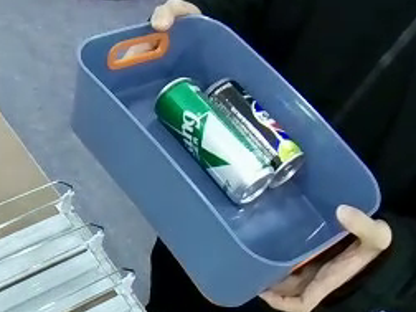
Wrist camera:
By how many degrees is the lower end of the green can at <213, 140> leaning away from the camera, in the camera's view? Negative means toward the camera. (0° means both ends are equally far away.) -18
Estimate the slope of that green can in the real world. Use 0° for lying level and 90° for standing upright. 1°
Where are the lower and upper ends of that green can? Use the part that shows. <262, 193> and <162, 89>
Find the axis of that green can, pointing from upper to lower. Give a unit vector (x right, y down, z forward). [0.66, 0.70, -0.29]
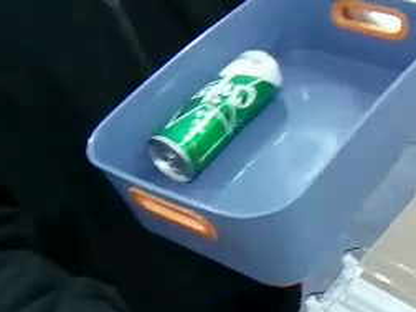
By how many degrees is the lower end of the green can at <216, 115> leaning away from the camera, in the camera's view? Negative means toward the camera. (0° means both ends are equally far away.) -26
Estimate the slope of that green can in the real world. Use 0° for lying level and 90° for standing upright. 3°
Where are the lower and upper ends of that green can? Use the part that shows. <161, 173> and <274, 59>
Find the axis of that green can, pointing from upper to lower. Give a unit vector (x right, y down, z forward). [-0.63, 0.69, -0.37]
